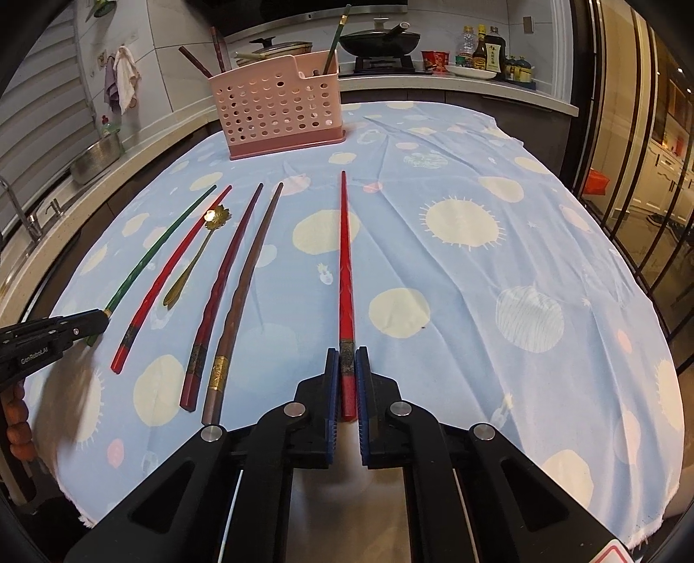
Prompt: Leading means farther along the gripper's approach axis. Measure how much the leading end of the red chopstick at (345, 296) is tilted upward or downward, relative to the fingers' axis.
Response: up by 32 degrees

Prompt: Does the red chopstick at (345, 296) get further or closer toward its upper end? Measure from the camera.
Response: further

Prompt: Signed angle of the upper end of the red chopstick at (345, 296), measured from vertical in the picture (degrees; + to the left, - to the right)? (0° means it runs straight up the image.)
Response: 1

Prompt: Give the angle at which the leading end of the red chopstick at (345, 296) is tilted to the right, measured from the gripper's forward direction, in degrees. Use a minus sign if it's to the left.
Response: -1

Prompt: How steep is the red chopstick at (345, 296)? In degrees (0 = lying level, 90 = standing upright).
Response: 2 degrees

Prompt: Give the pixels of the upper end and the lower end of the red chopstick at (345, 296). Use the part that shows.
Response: (343, 170) and (348, 422)

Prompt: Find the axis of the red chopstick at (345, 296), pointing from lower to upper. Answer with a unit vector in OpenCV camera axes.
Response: (-0.02, -0.71, 0.71)

